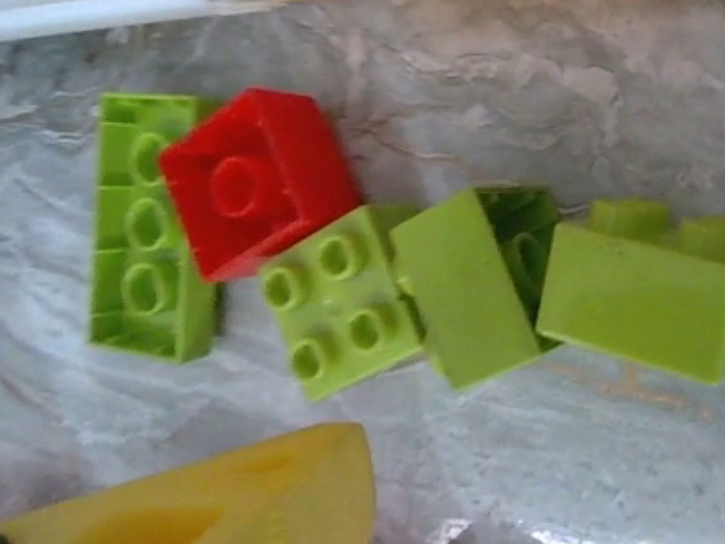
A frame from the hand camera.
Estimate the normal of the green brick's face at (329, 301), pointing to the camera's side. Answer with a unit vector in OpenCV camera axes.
x=-0.60, y=0.11, z=-0.79
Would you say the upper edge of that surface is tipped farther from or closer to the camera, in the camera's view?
Closer to the camera.
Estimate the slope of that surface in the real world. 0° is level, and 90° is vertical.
0°.
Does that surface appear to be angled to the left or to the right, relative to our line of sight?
To the left.
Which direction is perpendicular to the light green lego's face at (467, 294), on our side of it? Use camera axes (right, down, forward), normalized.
x=-0.60, y=0.09, z=-0.79
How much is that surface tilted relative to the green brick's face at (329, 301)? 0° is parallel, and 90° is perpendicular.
1°.
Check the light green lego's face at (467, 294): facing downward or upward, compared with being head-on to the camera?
Downward.
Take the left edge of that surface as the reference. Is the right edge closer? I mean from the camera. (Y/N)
Y
